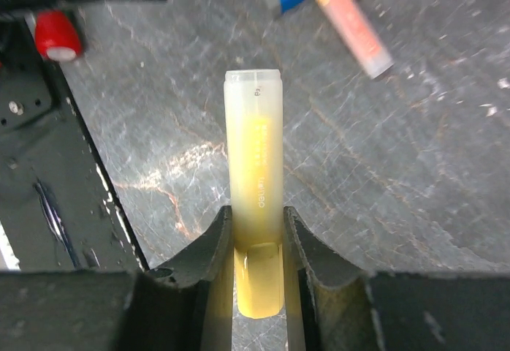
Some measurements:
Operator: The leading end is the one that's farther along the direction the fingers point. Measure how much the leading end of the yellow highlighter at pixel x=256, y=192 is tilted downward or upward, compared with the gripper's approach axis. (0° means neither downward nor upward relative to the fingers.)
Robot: 56° upward
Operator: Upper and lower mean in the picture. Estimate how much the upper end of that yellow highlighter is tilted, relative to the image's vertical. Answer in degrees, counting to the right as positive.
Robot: -1
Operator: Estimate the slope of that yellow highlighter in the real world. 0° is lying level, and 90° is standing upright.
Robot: 19°
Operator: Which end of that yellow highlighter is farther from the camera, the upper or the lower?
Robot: the lower end
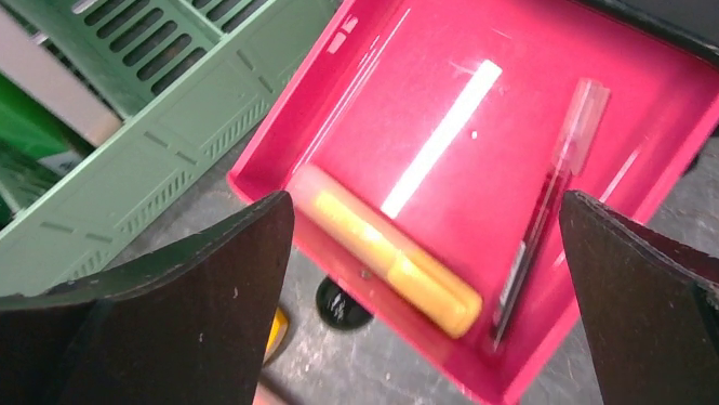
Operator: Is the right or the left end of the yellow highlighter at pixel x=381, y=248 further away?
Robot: the left end
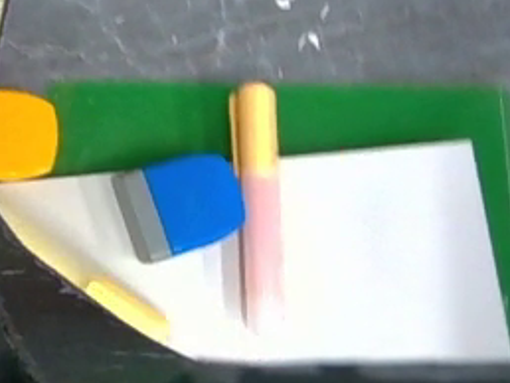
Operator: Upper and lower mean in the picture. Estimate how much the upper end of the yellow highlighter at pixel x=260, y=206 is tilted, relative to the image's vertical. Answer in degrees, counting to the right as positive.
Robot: -2
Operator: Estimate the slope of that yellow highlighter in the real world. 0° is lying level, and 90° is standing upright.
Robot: 0°
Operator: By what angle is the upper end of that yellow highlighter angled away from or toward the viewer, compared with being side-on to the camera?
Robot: 1° away from the viewer
